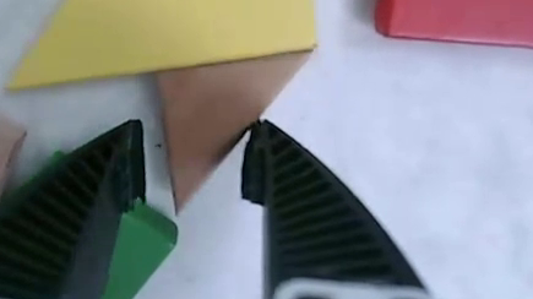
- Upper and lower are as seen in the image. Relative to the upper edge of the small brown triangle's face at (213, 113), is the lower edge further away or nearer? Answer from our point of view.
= further away
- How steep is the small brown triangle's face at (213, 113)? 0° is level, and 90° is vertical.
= 1 degree
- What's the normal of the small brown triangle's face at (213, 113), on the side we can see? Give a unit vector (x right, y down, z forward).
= (0.13, 0.38, -0.92)
